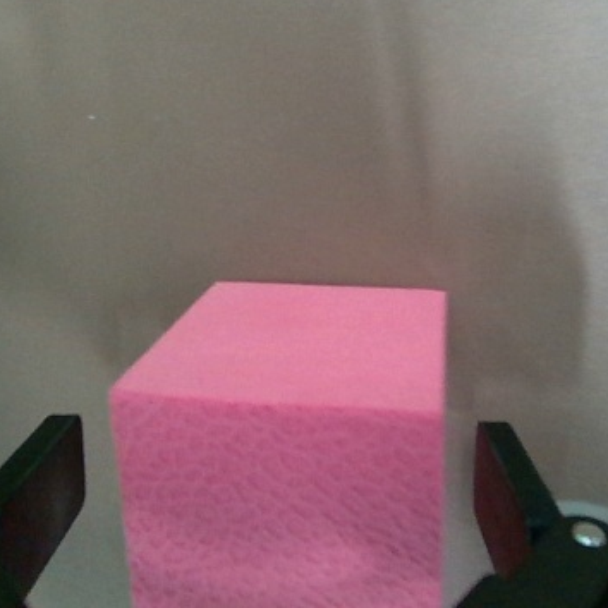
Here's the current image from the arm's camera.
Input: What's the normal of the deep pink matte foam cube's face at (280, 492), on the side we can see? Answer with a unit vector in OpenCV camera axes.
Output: [-0.22, 0.35, -0.91]
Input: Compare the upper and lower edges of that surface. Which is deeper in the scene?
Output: the lower edge
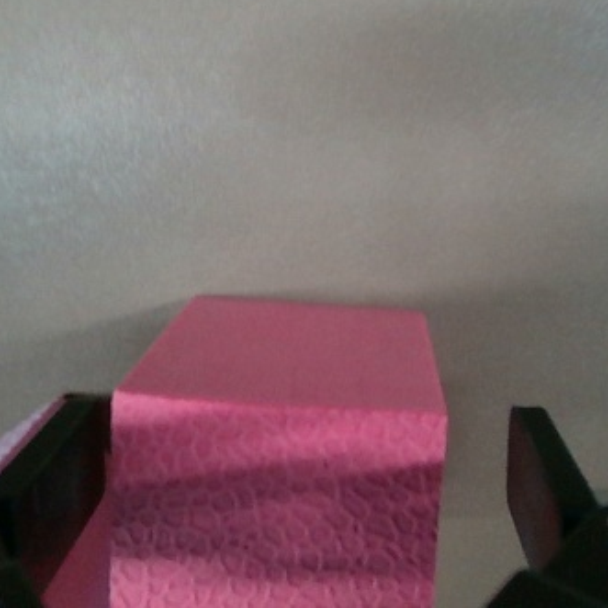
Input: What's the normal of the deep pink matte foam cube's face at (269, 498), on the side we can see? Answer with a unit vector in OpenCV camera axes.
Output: [-0.09, 0.27, -0.96]
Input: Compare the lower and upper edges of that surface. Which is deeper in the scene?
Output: the lower edge
